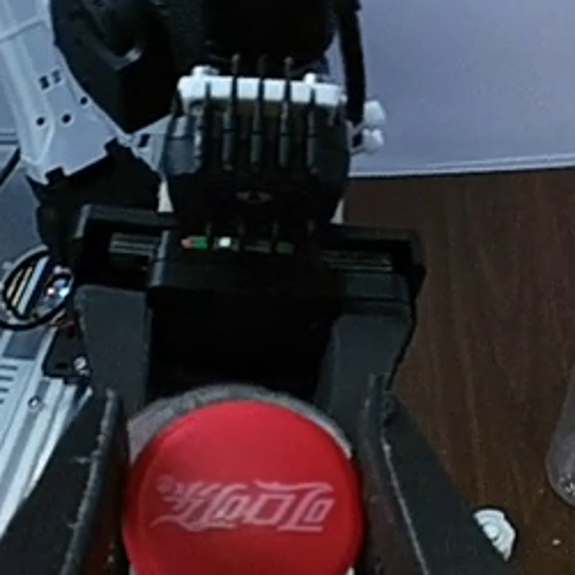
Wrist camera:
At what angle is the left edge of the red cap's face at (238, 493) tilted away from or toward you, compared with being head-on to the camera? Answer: 0 deg
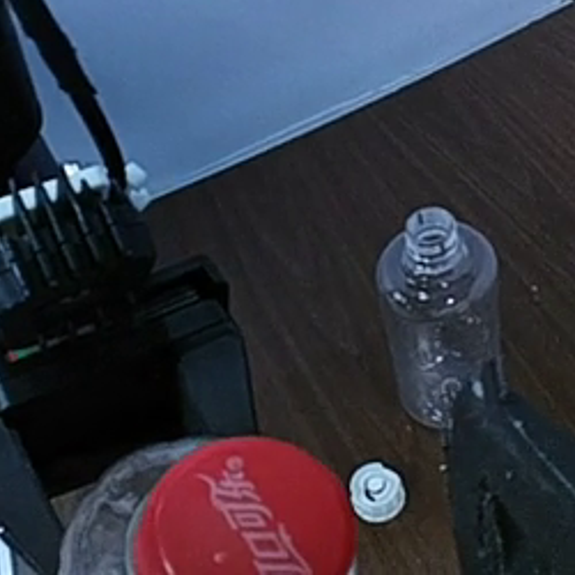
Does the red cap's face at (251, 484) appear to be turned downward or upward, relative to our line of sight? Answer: up
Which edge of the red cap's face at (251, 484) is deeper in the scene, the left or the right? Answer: right
